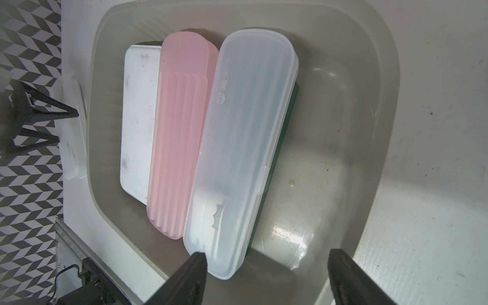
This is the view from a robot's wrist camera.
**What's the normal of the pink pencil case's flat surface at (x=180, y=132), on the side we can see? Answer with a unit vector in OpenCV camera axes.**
[-0.44, 0.07, -0.90]

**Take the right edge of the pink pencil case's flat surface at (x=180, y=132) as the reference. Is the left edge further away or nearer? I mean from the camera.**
Further away.

